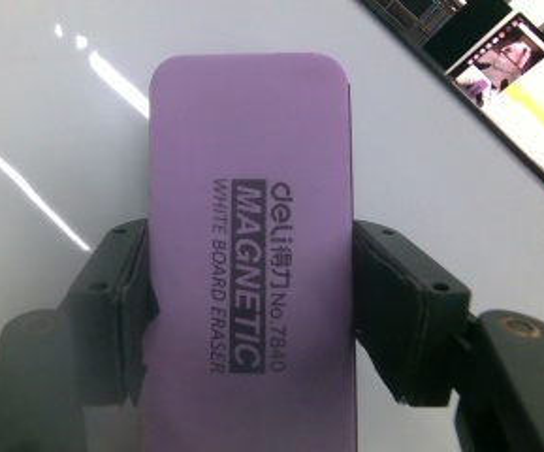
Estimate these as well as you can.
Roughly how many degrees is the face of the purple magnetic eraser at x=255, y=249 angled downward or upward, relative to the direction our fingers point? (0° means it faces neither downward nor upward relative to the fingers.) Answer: 19° up.
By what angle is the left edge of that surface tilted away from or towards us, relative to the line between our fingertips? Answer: 4° away.
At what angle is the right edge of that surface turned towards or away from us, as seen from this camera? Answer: 2° away.
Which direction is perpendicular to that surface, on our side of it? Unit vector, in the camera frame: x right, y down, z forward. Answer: x=0.08, y=-0.02, z=-1.00
